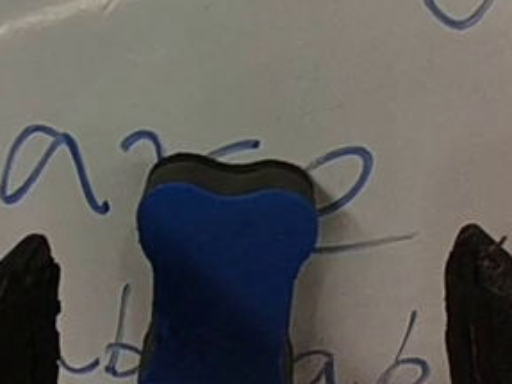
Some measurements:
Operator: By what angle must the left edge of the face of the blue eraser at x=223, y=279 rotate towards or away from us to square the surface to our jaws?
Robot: 0°
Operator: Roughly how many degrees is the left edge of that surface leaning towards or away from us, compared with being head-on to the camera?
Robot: away from us by 3°
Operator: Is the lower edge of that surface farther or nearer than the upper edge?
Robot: farther
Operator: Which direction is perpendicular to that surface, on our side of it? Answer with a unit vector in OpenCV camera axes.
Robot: (0.01, 0.38, -0.92)
